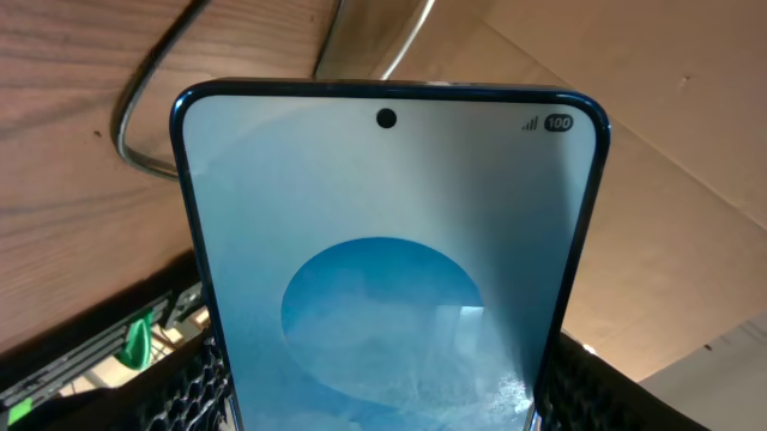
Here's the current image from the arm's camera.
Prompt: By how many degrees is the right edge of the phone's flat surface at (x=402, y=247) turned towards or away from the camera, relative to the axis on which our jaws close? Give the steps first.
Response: Normal (right, down, forward): [-0.04, 0.39, -0.92]
Line between the fingertips: [1.00, 0.01, 0.00]
Result: 2 degrees towards.

